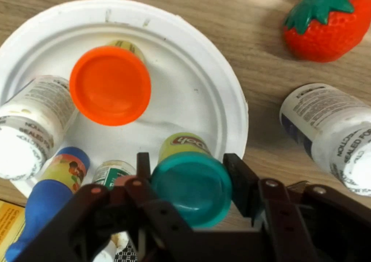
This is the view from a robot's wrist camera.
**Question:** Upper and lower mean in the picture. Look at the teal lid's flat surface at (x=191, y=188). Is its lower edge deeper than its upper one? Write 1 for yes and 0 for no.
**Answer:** 1

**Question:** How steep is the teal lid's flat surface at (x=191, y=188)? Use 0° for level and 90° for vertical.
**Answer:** 15 degrees

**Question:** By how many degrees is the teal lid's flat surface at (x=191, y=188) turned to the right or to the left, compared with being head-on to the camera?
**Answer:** 5 degrees right

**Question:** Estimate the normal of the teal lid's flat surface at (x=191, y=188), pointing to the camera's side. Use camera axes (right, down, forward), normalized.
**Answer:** x=0.07, y=0.21, z=-0.98

